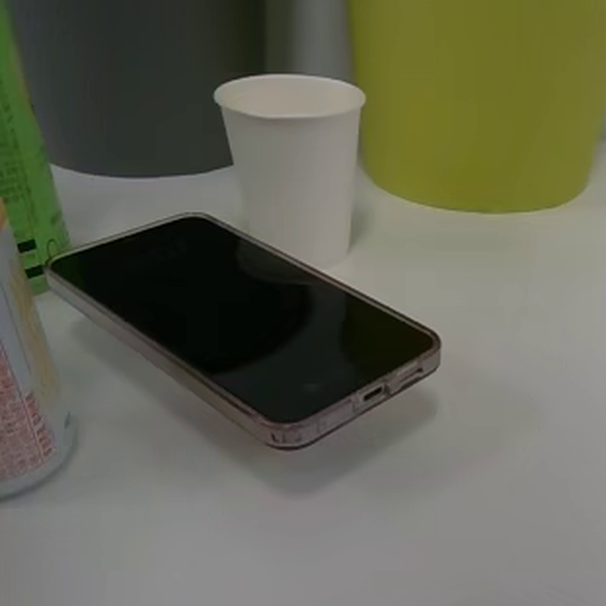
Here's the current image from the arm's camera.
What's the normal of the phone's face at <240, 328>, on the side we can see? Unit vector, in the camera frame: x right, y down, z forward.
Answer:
[-0.05, -0.87, -0.48]
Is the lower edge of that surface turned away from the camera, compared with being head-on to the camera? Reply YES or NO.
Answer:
NO
